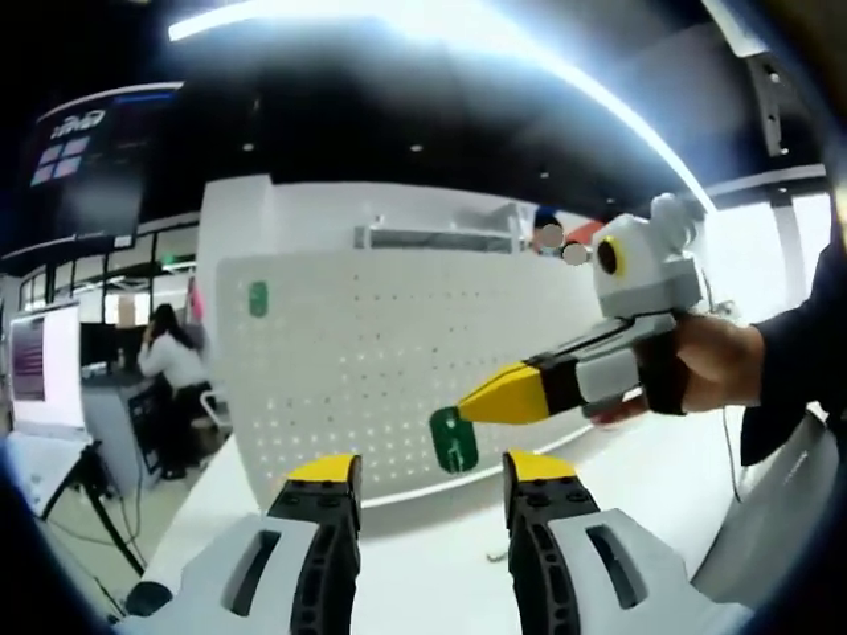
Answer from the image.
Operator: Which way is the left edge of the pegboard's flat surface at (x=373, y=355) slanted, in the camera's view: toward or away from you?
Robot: Toward me
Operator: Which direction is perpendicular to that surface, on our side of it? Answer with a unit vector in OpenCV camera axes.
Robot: [0.35, -0.02, -0.94]
